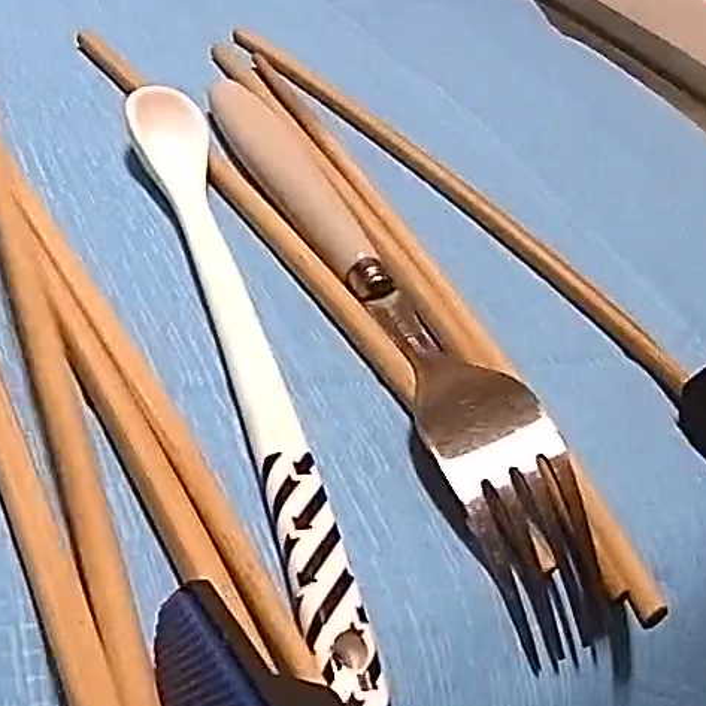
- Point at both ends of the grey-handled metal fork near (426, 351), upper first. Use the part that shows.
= (218, 83) and (595, 641)
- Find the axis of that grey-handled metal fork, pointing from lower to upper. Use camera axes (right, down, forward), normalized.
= (-0.43, -0.65, 0.63)
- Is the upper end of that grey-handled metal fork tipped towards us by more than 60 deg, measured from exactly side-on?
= No.
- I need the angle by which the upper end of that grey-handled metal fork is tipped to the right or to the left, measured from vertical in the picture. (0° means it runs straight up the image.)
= Left by 34 deg.
